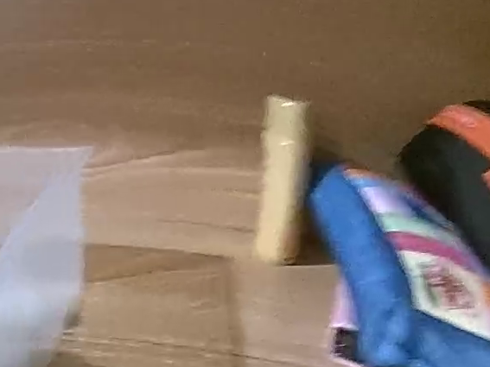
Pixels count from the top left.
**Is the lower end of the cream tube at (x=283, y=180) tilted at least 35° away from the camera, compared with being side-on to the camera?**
Nope

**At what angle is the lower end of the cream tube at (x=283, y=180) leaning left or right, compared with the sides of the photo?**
4° left

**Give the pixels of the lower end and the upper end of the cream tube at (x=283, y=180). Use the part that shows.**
(x=275, y=265) and (x=287, y=96)

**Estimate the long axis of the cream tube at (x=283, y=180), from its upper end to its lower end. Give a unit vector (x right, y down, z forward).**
[-0.09, 0.96, 0.27]

